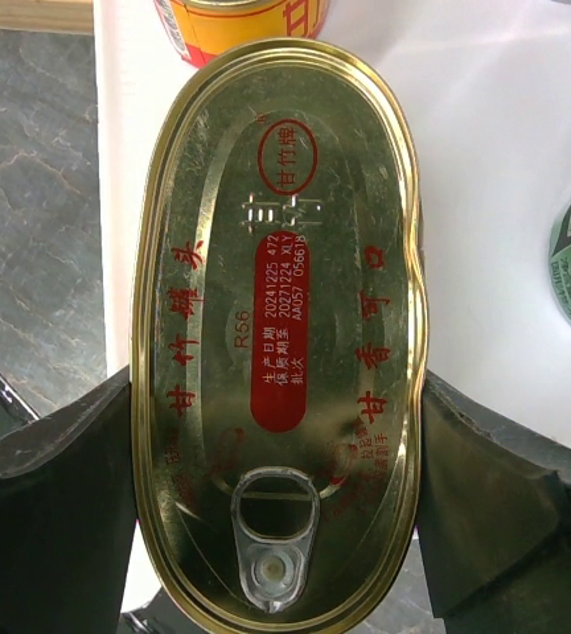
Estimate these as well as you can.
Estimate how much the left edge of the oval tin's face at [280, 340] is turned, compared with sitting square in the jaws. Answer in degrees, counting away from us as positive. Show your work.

Normal (right, down, forward): [-0.05, -0.08, -1.00]
Line between the fingertips: [1.00, 0.00, 0.01]
Result: 4

